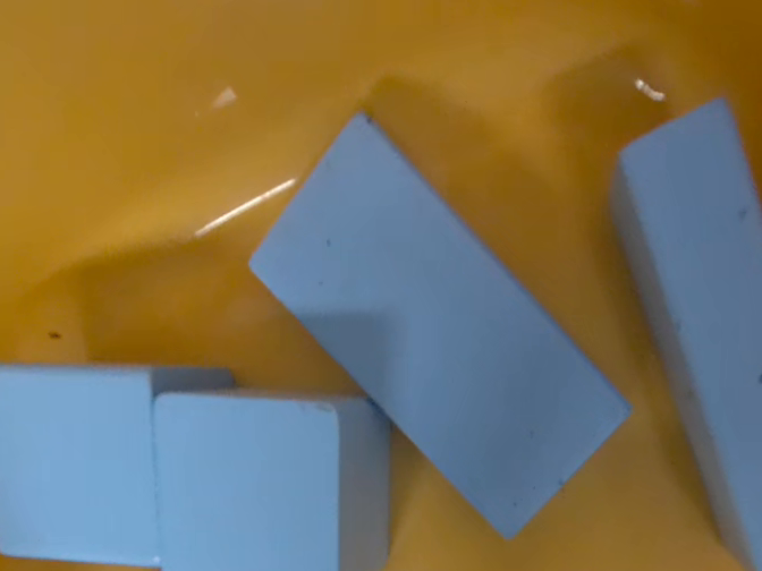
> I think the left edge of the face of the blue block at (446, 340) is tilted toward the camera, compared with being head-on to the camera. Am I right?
no
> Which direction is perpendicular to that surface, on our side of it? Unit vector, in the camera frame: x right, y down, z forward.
[-0.24, -0.12, -0.96]
